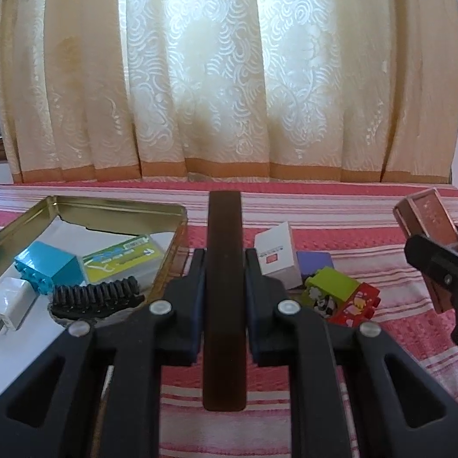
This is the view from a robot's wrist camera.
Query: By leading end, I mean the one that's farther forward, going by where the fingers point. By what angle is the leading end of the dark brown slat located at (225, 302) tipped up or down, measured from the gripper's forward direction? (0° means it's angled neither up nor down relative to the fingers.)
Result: up by 38 degrees
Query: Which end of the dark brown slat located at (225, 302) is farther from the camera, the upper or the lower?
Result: the upper end
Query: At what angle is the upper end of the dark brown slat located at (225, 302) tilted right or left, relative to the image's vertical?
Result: right by 1 degree
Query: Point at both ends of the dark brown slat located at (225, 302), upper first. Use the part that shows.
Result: (226, 191) and (224, 411)
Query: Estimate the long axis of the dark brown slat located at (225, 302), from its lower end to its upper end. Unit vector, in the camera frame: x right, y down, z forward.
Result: x=0.00, y=-0.88, z=0.48
